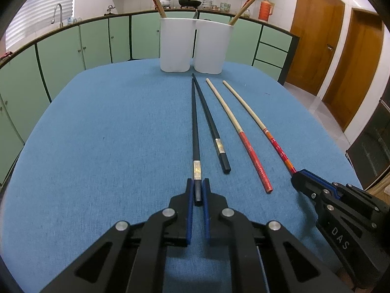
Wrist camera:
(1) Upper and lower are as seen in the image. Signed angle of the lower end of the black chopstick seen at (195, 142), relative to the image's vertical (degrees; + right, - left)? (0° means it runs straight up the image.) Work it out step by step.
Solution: Ends: lower (198, 205); upper (192, 78)
Result: 3
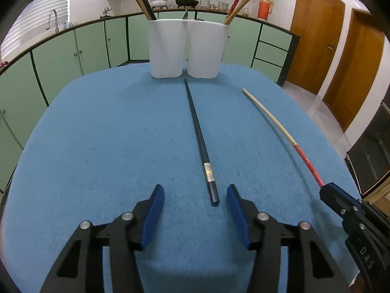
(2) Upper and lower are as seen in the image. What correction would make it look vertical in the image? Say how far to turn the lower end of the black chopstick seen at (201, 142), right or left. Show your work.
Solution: Ends: lower (216, 205); upper (184, 79)
Result: turn it 14 degrees left
